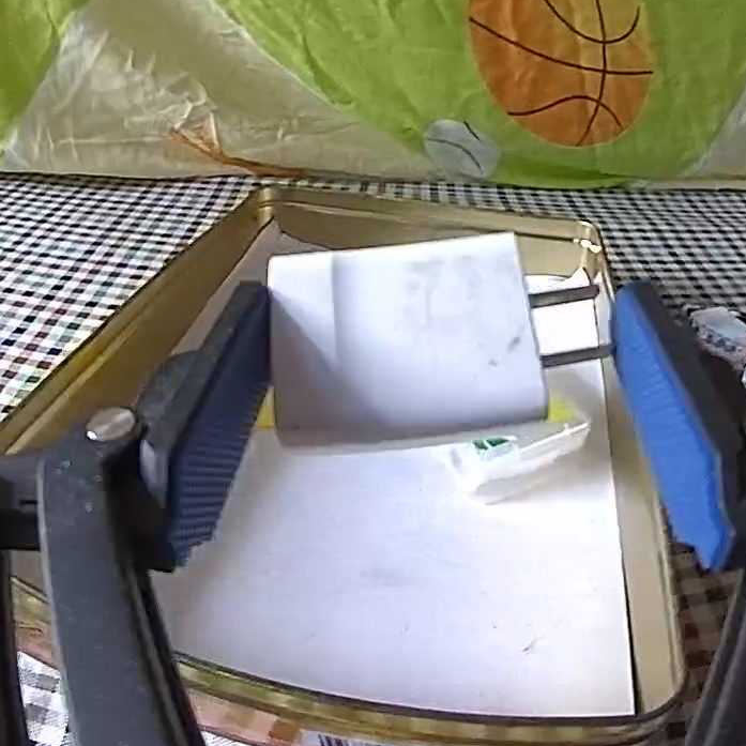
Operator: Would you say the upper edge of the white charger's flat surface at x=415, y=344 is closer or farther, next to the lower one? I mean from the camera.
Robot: farther
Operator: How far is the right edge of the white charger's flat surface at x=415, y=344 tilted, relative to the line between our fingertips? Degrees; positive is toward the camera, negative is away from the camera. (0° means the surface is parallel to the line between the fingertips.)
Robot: 1
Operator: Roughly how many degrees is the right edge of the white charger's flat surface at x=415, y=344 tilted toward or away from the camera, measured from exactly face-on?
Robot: 2° toward the camera
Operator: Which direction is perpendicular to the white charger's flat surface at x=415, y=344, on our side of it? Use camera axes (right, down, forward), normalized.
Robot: [-0.10, -0.18, -0.98]
